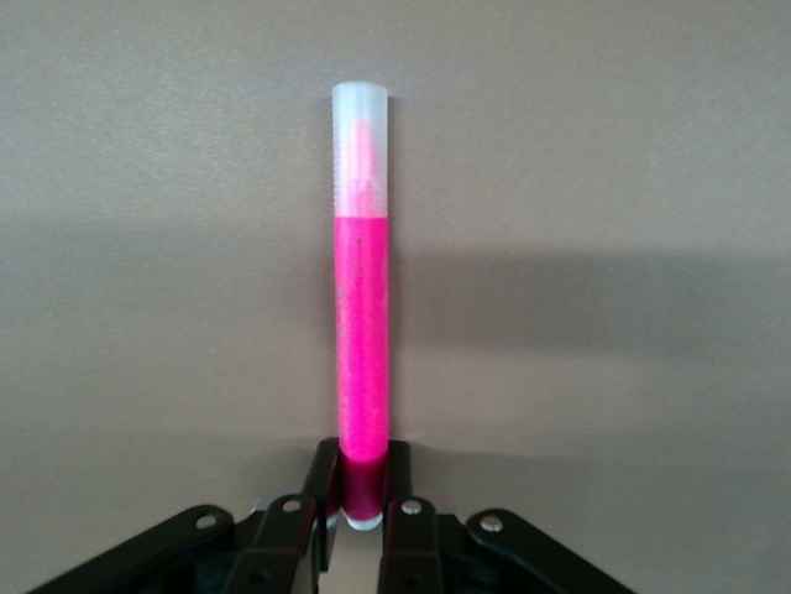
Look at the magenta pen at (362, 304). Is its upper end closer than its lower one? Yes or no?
Yes.
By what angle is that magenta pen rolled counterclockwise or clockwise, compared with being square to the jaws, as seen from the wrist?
0°.
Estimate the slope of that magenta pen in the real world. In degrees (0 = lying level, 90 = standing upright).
3°.
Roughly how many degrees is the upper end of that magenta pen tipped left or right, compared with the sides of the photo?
1° left.
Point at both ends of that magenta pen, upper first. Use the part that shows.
(358, 82) and (367, 529)
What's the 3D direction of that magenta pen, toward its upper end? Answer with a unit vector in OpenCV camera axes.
(-0.01, -0.99, -0.14)
